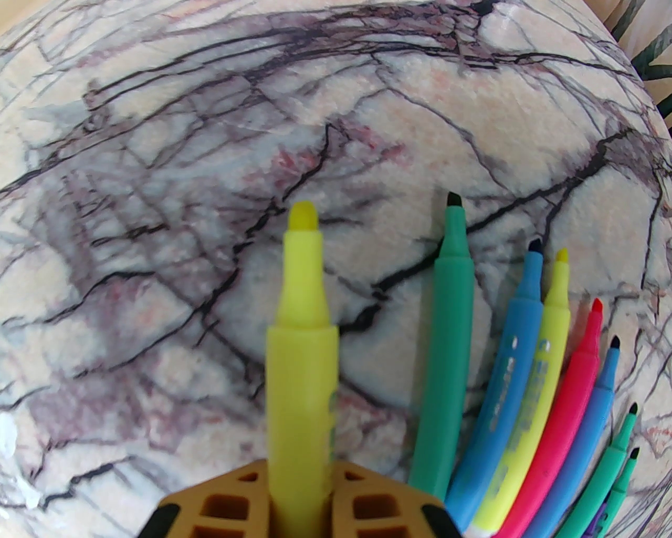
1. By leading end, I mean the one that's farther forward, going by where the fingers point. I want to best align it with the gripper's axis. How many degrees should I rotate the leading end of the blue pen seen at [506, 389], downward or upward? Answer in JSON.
{"turn": "down", "degrees": 53}
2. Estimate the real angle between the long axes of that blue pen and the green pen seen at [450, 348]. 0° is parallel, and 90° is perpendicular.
12°
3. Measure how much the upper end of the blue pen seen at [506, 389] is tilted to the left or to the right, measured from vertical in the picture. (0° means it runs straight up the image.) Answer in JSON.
{"direction": "right", "degrees": 17}
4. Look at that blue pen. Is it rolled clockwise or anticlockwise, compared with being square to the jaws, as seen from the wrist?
Clockwise
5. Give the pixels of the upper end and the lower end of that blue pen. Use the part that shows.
[535, 238] and [448, 528]
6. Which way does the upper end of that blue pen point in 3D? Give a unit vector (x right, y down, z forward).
[0.29, -0.94, 0.19]
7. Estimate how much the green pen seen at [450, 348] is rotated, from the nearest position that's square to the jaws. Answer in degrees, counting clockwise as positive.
8
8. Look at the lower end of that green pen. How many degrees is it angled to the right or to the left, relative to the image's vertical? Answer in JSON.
{"direction": "left", "degrees": 6}
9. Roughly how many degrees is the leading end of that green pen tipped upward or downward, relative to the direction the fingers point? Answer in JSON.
{"direction": "up", "degrees": 54}
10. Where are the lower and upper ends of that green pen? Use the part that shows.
[423, 498] and [454, 192]
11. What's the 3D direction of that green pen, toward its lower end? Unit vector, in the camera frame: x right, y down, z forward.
[-0.09, 0.98, -0.16]
